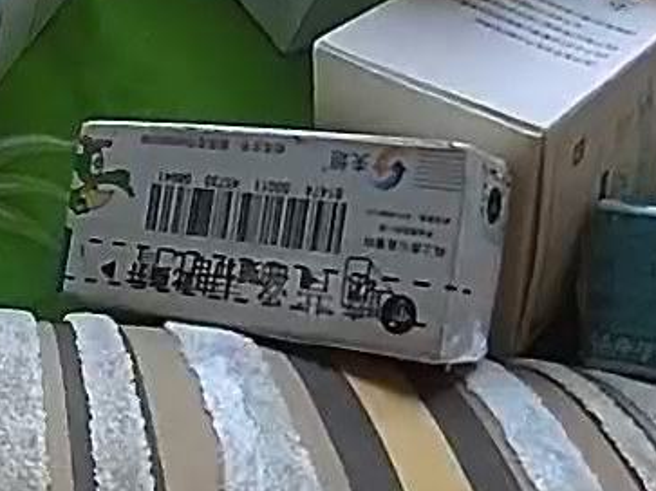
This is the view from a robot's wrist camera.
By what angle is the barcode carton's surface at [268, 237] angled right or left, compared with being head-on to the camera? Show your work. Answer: Normal (right, down, forward): x=-0.40, y=-0.15, z=-0.91
Result: Left by 27 degrees.
